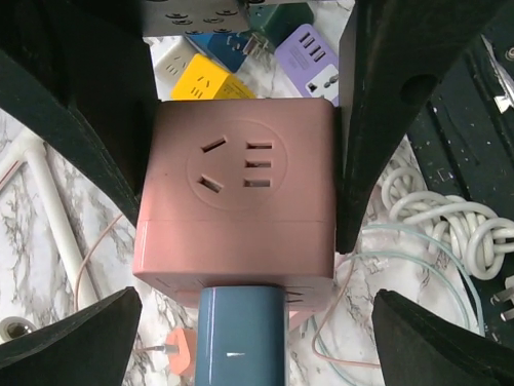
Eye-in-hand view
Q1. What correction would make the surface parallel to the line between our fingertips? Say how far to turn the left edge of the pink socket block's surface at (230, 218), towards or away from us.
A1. Turn it 4° towards us

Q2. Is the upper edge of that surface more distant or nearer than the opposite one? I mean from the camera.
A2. More distant

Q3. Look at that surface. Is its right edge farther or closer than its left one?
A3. Closer

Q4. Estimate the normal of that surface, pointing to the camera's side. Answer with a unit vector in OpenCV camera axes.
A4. [-0.11, -0.42, -0.90]

